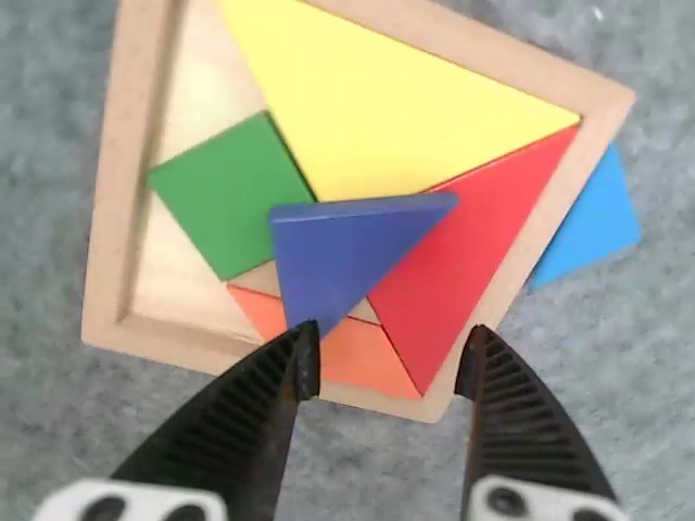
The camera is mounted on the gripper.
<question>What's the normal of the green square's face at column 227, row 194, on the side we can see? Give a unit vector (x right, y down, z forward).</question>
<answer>(0.01, 0.47, -0.88)</answer>
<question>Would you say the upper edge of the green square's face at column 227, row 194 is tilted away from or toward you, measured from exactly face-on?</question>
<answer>toward me</answer>
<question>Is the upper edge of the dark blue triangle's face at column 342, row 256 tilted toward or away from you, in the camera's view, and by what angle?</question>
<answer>toward me by 33°</answer>
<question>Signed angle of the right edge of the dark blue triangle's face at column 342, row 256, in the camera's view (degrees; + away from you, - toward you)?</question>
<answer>3</answer>
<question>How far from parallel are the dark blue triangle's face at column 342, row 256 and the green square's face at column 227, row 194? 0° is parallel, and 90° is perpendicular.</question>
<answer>6°</answer>
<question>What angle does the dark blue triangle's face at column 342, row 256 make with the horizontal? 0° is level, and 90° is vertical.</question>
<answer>4°</answer>
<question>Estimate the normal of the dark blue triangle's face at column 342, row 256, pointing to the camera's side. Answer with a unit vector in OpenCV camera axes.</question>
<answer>(0.06, 0.55, -0.83)</answer>
